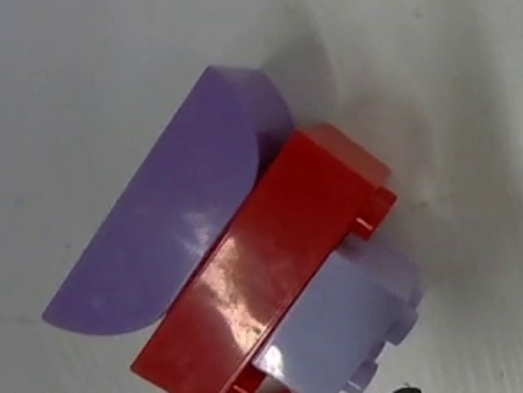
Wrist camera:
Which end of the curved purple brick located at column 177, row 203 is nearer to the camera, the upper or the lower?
The upper end
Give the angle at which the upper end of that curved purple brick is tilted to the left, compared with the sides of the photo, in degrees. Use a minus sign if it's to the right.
-35
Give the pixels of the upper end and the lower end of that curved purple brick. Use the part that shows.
column 265, row 75 and column 84, row 339
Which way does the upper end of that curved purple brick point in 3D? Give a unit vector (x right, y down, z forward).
(0.54, -0.80, -0.27)
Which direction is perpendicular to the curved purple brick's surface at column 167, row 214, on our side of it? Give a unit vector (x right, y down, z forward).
(-0.28, 0.14, -0.95)
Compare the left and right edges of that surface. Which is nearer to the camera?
The right edge
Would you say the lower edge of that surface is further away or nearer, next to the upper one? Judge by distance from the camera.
Further away
